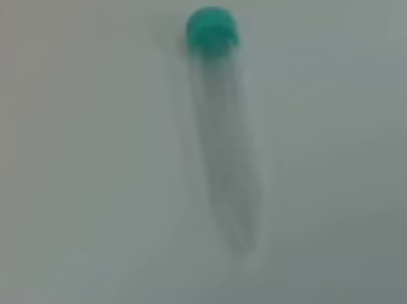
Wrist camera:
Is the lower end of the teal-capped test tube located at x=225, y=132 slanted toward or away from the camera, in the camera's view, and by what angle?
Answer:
Toward by 44°
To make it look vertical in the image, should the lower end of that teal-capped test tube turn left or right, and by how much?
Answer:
Turn it left by 8°
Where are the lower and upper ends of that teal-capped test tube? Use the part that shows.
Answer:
x=243, y=253 and x=207, y=8
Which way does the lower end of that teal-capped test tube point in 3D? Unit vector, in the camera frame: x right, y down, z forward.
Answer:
(0.09, 0.73, -0.68)
